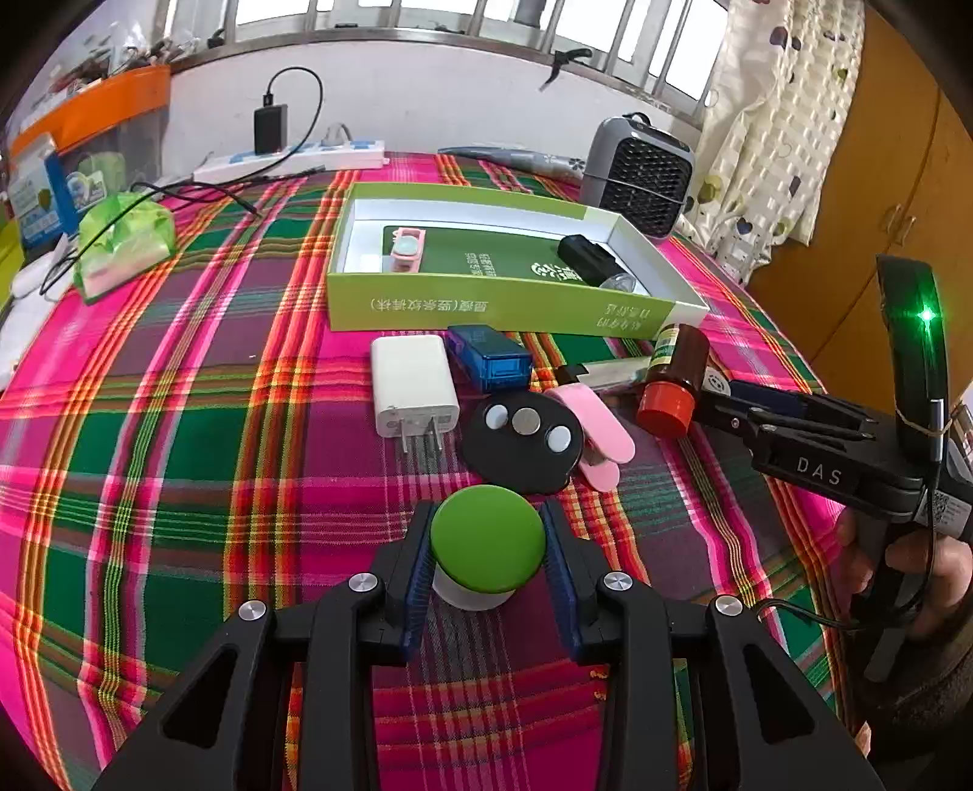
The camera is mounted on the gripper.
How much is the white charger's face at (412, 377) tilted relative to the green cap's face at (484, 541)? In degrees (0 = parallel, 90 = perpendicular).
2 deg
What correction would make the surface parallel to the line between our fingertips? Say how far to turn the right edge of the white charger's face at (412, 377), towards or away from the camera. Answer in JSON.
{"turn": "towards", "degrees": 8}
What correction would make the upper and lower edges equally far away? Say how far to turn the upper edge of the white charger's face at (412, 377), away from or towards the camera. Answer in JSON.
{"turn": "towards", "degrees": 40}
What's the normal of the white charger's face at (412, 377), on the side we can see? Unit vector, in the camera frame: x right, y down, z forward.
[0.16, -0.60, -0.78]
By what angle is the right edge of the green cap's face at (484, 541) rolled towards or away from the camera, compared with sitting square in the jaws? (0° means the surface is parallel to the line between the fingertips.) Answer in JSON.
{"direction": "away", "degrees": 6}
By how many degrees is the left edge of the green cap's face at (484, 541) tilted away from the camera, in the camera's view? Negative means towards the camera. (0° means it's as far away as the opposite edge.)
-7
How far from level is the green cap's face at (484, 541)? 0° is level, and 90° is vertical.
7 deg
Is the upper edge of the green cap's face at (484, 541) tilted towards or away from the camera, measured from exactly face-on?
away
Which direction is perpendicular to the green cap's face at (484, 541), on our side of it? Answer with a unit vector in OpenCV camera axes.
[0.13, -0.58, -0.80]
